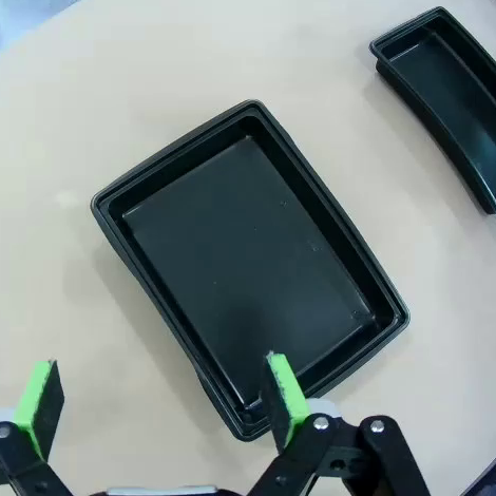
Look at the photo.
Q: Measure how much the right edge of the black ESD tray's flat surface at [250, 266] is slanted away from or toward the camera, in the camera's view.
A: away by 7°
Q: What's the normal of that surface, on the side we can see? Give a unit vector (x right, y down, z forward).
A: [0.11, -0.16, -0.98]
